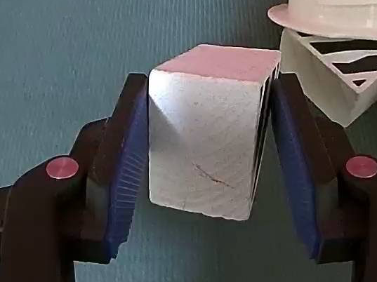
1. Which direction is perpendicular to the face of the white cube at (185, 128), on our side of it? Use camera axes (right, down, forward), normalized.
x=-0.38, y=0.43, z=-0.82
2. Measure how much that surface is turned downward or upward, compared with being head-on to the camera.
26 degrees downward
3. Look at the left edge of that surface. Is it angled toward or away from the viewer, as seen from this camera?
away from the viewer
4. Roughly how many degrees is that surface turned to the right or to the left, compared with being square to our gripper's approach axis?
20 degrees to the left
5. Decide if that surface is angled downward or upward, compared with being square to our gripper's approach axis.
upward
